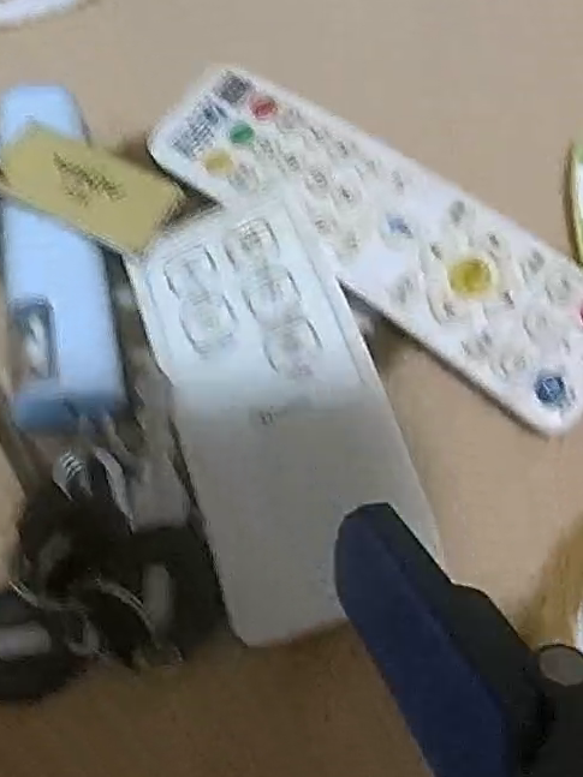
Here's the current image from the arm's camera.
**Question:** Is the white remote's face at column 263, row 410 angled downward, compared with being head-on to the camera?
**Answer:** No

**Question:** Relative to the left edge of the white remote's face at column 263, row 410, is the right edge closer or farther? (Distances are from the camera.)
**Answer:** Closer

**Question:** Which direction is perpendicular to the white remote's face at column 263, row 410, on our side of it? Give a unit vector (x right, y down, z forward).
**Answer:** (-0.17, -0.27, -0.95)

